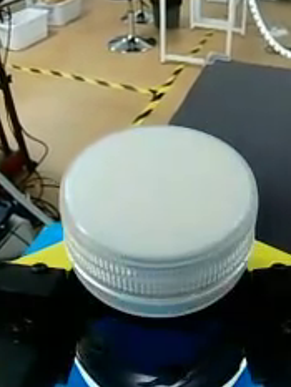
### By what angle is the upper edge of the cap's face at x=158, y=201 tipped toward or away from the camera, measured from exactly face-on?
34 degrees away from the camera.

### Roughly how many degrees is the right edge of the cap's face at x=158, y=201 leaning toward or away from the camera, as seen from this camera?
2 degrees toward the camera.

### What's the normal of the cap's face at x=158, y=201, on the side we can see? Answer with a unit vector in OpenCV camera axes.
[-0.06, -0.58, -0.81]

